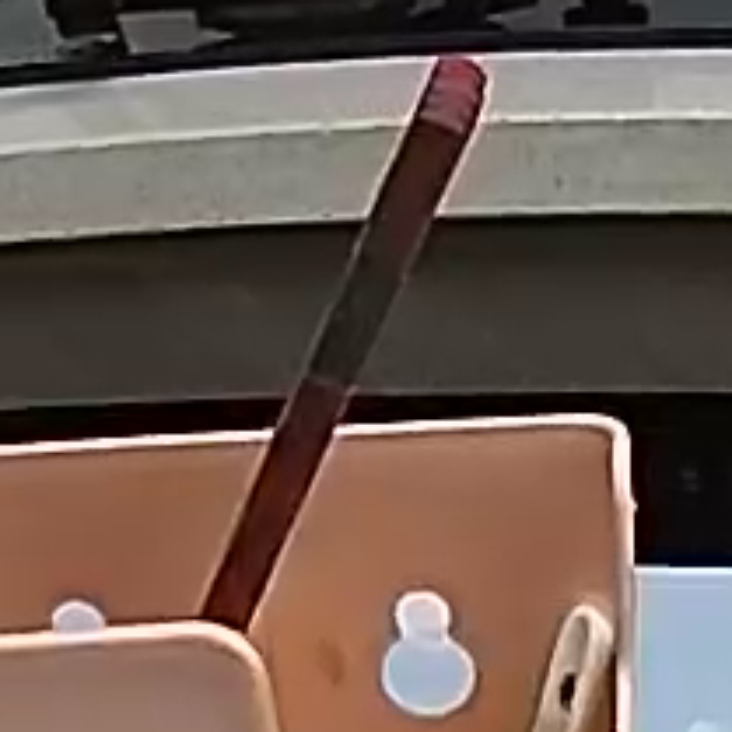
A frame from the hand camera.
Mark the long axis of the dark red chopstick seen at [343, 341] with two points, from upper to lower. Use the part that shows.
[472, 59] and [220, 625]
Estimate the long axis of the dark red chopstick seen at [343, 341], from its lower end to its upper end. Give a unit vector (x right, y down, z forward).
(0.38, -0.87, -0.32)
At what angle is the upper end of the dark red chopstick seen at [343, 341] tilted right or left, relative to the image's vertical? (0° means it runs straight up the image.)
24 deg right
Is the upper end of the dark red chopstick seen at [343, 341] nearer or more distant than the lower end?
nearer
